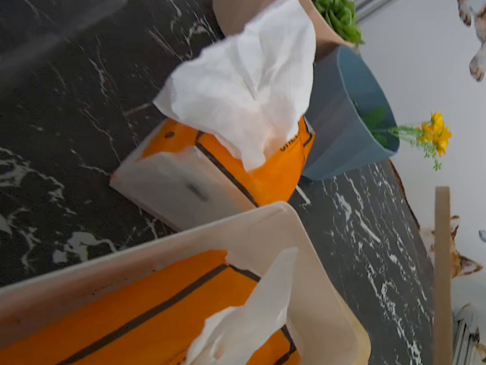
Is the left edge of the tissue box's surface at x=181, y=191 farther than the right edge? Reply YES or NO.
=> YES
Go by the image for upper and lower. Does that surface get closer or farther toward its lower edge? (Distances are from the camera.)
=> farther
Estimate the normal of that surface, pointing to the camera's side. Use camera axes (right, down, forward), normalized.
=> x=-0.33, y=0.59, z=-0.74
